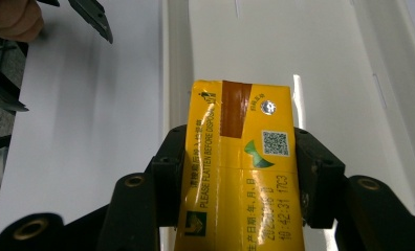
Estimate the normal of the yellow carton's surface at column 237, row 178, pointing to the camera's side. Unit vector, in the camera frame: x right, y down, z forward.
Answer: x=0.02, y=-0.36, z=-0.93
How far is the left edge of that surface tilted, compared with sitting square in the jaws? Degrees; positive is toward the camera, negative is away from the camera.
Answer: 2
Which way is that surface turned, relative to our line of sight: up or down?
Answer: up
